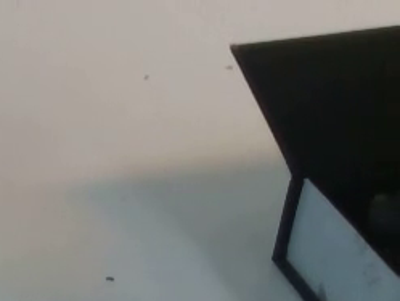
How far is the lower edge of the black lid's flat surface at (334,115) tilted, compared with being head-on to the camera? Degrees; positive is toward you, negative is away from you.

56

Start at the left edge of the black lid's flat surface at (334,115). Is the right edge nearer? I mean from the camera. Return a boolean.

false

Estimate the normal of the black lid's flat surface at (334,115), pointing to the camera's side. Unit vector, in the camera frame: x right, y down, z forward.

(0.12, -0.80, -0.59)

